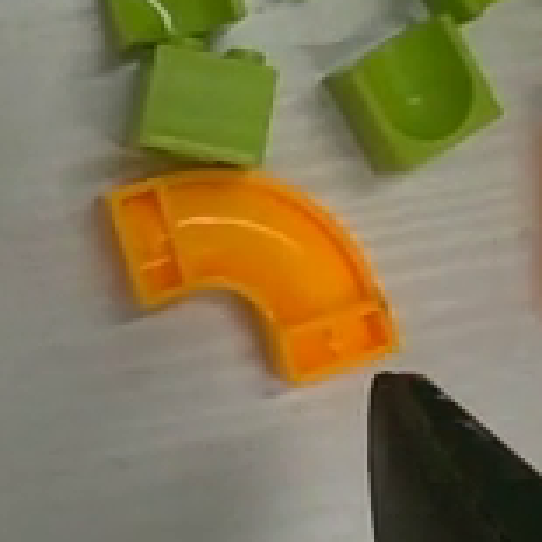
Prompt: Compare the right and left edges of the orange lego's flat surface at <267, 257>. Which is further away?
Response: the right edge

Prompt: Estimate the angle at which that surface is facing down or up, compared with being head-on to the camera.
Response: 2 degrees down

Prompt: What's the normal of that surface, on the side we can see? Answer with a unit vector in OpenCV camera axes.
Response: x=0.24, y=0.04, z=-0.97

